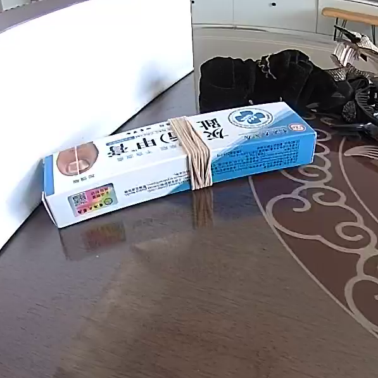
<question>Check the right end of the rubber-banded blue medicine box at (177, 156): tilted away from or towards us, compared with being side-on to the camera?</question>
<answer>Away.</answer>
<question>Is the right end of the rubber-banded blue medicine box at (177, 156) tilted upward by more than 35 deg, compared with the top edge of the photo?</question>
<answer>No.</answer>
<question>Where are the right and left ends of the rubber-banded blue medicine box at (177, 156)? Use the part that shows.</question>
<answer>(315, 126) and (43, 201)</answer>
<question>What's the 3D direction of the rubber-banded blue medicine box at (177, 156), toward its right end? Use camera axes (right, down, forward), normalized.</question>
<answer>x=0.94, y=-0.28, z=0.20</answer>
